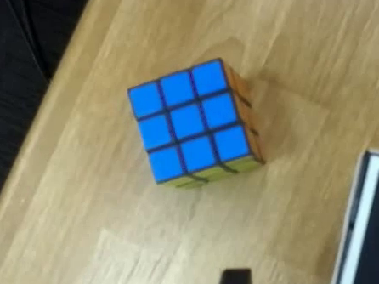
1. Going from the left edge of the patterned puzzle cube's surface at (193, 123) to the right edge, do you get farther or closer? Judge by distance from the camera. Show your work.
Normal (right, down, forward): x=-0.27, y=-0.10, z=-0.96
Result: closer
